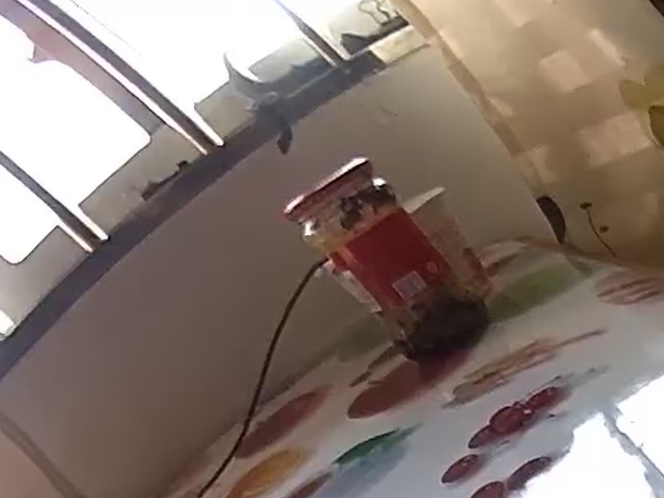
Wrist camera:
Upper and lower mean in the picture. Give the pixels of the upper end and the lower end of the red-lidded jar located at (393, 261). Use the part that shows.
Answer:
(324, 177) and (458, 348)
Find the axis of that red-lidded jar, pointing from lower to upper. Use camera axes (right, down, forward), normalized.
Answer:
[-0.60, -0.80, -0.05]
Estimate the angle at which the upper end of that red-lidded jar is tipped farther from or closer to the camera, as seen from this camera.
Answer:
6° closer.
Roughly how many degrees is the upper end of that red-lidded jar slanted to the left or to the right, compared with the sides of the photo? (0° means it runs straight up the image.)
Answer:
38° left.
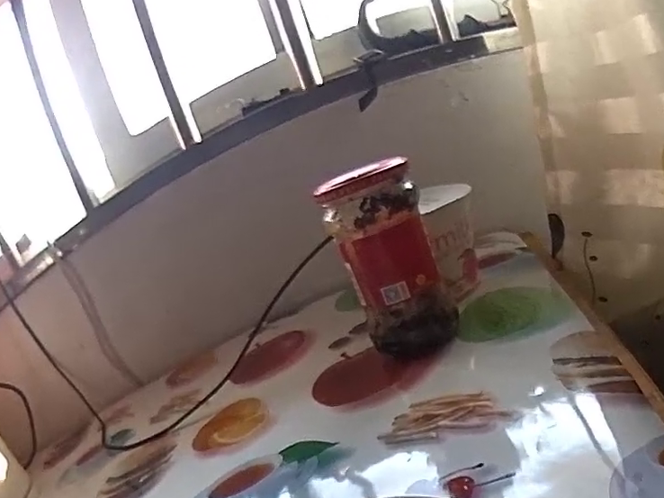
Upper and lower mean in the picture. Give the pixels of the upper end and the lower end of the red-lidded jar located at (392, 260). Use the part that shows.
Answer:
(361, 167) and (424, 355)
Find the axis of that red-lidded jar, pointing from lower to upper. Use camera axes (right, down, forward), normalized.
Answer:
[-0.36, -0.91, -0.19]
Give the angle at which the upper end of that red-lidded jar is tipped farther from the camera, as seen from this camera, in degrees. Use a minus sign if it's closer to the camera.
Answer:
-15
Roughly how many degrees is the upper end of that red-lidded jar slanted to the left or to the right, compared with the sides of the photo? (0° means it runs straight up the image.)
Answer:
18° left.
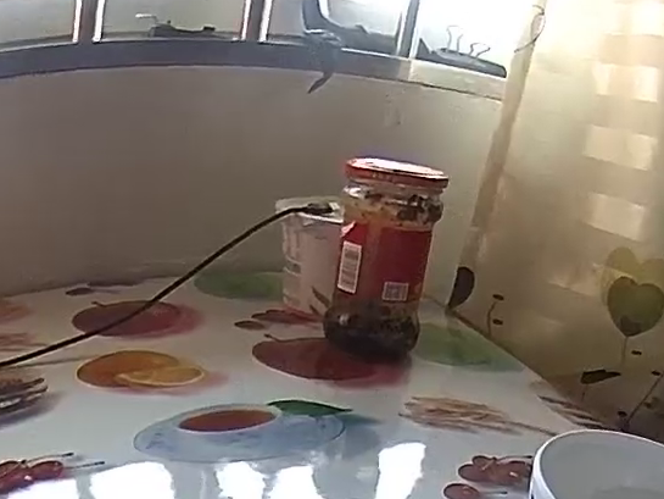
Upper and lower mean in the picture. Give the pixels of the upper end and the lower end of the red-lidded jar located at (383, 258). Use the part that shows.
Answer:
(399, 160) and (367, 356)
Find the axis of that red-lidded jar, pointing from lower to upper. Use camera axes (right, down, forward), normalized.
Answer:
[0.12, -0.97, -0.20]
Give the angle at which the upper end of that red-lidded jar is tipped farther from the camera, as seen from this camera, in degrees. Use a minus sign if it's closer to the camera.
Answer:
-12
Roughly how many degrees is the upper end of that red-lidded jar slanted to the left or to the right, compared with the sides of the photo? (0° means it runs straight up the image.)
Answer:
9° right.
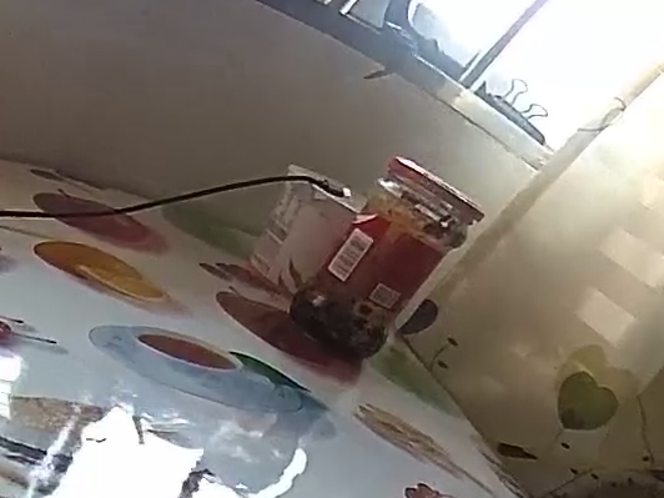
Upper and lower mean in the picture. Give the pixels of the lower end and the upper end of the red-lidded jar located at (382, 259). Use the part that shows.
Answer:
(325, 343) and (441, 178)
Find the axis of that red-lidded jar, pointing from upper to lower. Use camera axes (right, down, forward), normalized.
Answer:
[-0.50, 0.85, 0.16]
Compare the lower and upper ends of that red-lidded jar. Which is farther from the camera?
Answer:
Lower.
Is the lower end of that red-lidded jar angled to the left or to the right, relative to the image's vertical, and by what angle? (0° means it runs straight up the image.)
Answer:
35° left.
